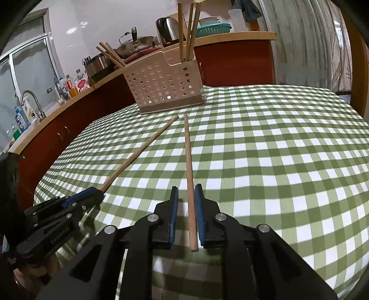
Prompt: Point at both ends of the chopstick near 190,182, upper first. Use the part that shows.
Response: 185,114 and 194,251

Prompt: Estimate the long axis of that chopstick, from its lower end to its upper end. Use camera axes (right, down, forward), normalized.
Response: (-0.02, -0.58, 0.82)

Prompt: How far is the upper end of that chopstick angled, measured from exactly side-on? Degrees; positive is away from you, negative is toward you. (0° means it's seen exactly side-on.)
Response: 55

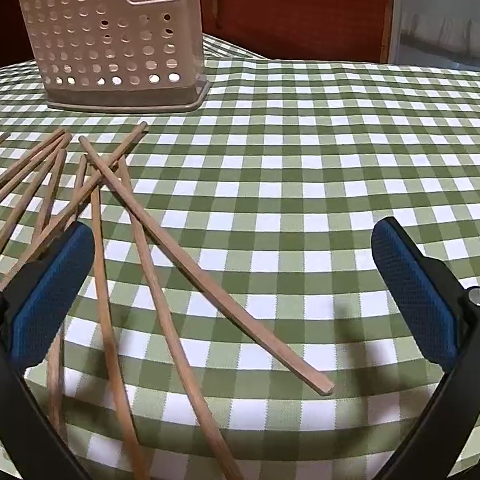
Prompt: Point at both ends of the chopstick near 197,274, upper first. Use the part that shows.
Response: 79,138 and 331,392

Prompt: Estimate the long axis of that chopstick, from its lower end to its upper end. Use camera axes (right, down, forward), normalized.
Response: (-0.68, -0.59, 0.43)

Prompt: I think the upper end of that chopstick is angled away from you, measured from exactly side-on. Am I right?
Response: yes

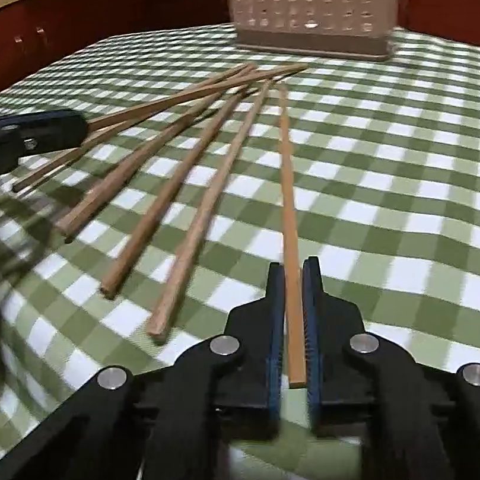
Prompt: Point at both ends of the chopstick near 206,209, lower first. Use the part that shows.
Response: 152,338 and 267,82

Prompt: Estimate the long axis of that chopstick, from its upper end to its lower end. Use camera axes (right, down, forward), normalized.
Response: (-0.22, 0.70, -0.68)

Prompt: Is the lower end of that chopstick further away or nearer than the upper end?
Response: nearer

